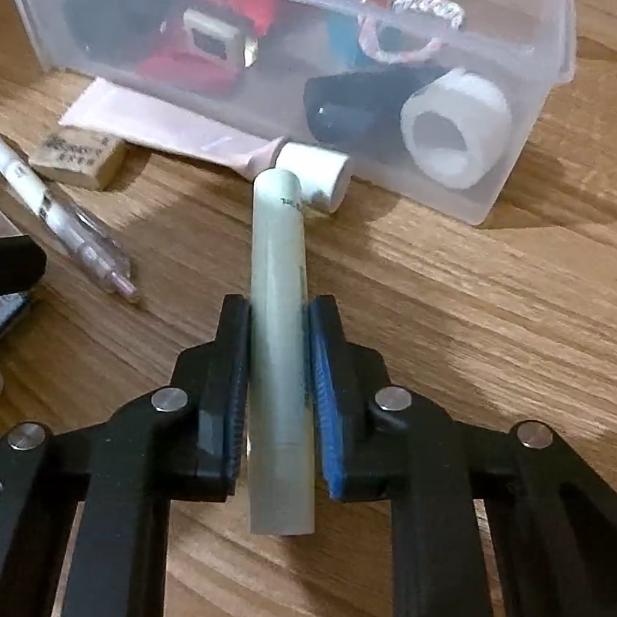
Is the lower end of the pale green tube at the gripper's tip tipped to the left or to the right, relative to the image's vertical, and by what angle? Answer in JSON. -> {"direction": "right", "degrees": 1}
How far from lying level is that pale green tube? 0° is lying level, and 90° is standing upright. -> 7°
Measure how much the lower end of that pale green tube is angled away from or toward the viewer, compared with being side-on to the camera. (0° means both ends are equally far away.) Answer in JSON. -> {"direction": "toward", "degrees": 17}
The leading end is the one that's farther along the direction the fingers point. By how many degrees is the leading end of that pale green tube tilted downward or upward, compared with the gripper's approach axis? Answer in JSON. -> {"direction": "up", "degrees": 41}
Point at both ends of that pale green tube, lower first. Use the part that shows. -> (282, 537) and (276, 168)
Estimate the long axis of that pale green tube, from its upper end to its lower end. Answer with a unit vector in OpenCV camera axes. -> x=0.05, y=0.94, z=-0.34
